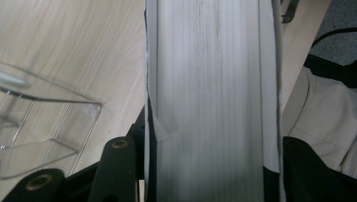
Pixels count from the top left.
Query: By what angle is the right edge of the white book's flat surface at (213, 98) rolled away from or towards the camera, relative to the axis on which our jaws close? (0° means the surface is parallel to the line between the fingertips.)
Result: 3° towards.
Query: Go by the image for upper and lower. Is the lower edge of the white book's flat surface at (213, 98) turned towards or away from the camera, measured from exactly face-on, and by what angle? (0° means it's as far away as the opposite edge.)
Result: 1° towards.
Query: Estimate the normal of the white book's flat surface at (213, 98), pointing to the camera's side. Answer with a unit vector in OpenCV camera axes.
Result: x=-0.05, y=0.00, z=-1.00
